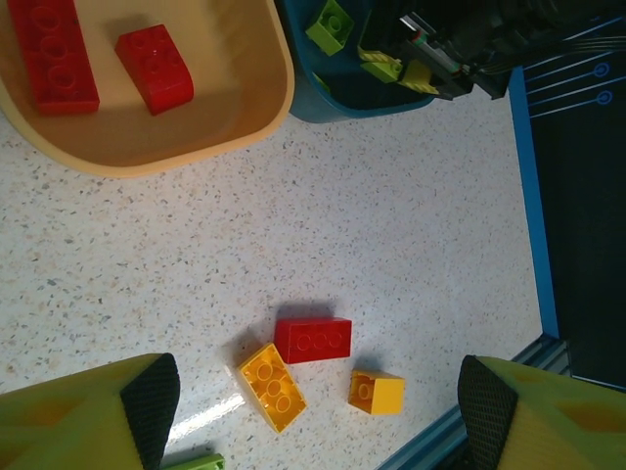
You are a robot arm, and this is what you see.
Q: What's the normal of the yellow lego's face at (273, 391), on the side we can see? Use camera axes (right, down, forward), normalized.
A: [0.55, -0.06, -0.83]
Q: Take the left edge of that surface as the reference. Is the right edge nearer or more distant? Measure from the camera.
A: more distant
